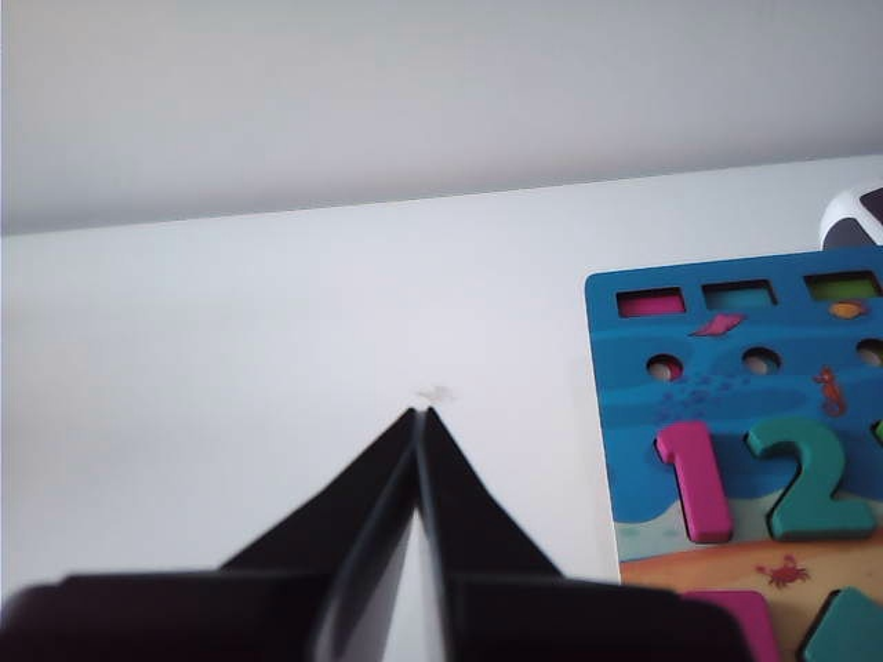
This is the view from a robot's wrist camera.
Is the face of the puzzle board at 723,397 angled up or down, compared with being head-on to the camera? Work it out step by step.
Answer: Normal (right, down, forward): [-0.21, -0.63, -0.75]
Result: up
